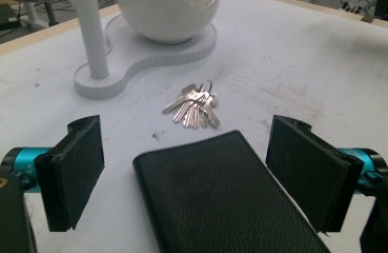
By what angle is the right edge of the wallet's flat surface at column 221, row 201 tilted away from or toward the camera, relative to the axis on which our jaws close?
Away by 3°.

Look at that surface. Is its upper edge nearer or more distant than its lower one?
More distant.

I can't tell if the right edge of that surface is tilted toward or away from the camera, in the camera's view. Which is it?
Away.

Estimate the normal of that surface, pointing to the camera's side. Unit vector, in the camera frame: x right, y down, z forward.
x=0.14, y=-0.71, z=-0.69

